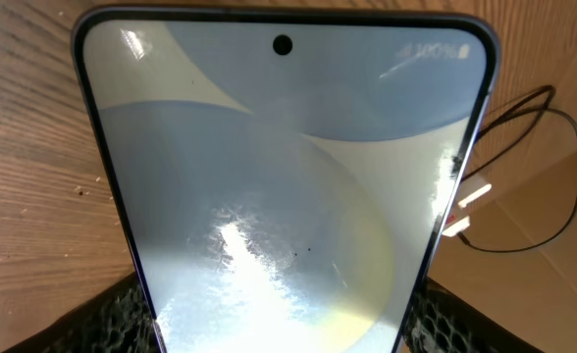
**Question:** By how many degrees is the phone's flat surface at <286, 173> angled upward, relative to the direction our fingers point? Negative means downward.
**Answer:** -2

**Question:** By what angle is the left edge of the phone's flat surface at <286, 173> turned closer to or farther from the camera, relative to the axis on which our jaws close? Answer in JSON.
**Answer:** {"direction": "farther", "degrees": 2}

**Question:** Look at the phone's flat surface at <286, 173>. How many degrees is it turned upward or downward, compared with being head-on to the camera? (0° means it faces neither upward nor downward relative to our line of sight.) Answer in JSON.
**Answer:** {"direction": "down", "degrees": 27}

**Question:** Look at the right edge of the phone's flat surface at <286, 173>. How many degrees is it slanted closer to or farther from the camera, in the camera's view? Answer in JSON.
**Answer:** {"direction": "closer", "degrees": 2}

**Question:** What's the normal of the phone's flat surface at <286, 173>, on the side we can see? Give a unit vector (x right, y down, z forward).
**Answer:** (-0.03, 0.47, -0.88)

